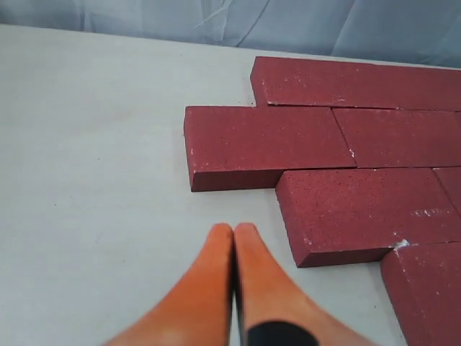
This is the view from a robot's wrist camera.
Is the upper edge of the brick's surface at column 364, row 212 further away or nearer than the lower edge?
Further away
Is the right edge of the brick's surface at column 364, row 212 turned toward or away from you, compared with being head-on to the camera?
Away
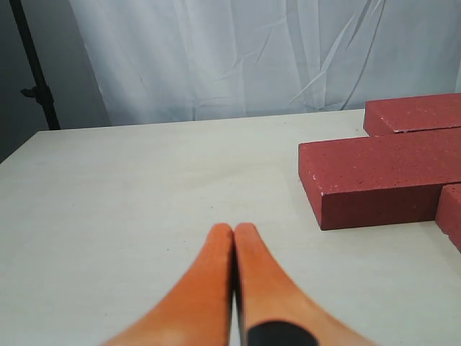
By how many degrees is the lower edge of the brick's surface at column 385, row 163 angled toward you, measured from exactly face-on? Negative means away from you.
60
